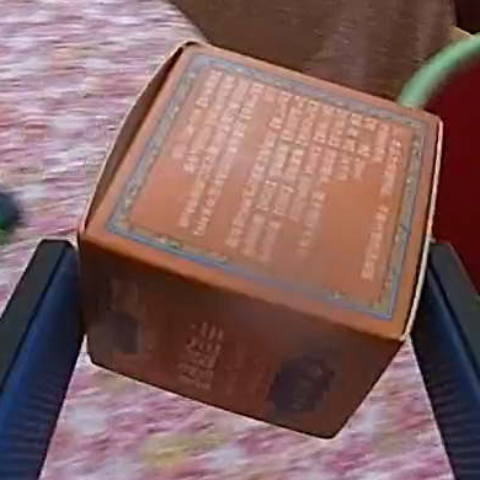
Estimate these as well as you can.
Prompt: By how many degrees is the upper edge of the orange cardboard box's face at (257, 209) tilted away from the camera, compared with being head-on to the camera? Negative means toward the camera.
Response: 31

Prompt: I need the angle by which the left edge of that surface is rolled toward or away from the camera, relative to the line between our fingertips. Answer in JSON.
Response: {"direction": "toward", "degrees": 6}

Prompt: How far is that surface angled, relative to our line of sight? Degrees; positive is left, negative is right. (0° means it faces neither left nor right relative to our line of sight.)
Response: -9

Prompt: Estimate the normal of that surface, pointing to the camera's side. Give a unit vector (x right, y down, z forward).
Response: [0.11, -0.48, -0.87]

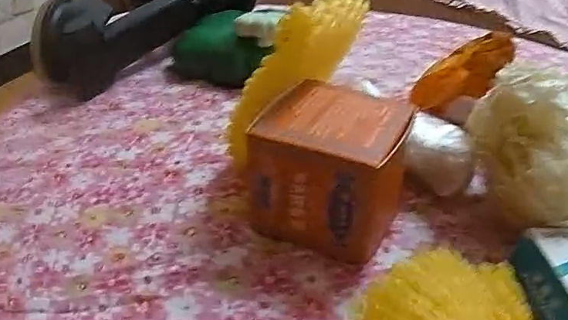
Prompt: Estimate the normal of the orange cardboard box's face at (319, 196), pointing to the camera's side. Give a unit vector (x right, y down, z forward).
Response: [-0.42, 0.49, -0.76]

